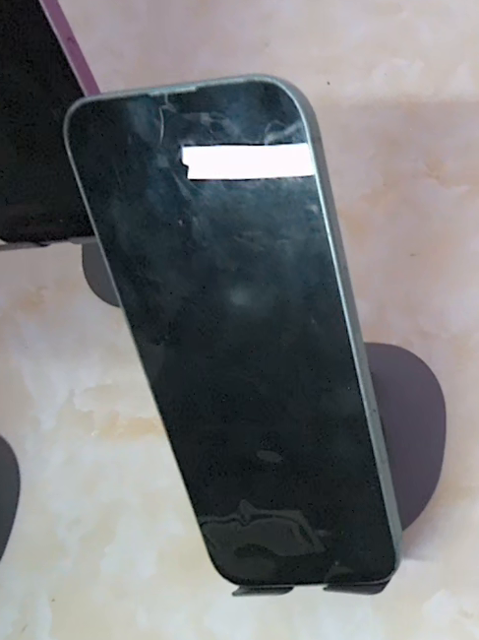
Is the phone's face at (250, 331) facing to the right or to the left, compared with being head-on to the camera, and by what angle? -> 28° left
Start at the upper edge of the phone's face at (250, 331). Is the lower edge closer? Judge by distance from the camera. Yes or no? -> no
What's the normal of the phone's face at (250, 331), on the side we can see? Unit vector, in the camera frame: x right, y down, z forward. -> [-0.47, 0.24, -0.85]
